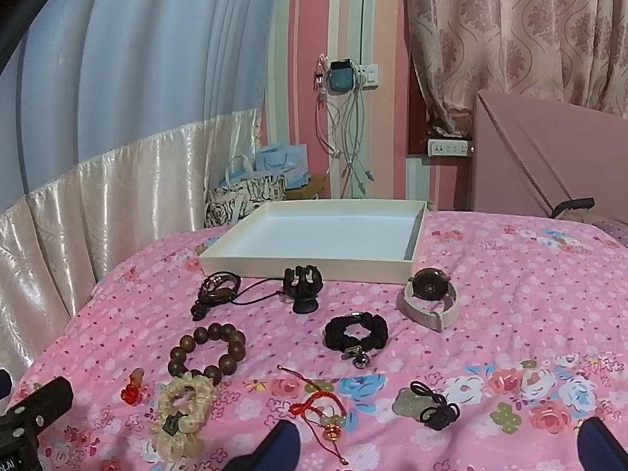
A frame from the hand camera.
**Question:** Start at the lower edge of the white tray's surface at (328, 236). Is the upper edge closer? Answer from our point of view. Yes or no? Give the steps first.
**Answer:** Normal (right, down, forward): [-0.14, -0.91, -0.40]
Result: no

